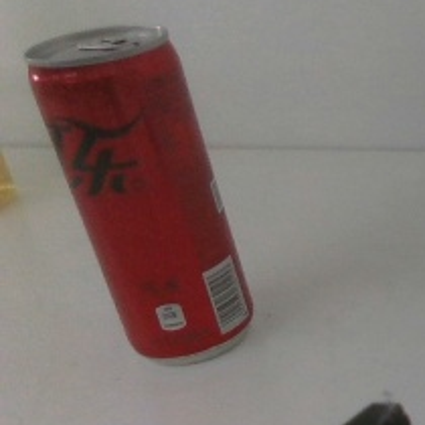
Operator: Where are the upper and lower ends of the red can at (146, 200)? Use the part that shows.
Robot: (86, 32) and (203, 359)
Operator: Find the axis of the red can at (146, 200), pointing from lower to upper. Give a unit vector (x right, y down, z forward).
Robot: x=-0.26, y=-0.89, z=-0.38
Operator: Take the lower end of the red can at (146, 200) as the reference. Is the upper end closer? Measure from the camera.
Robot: Yes
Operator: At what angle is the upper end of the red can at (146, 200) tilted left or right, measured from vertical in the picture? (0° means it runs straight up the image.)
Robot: Left by 20°
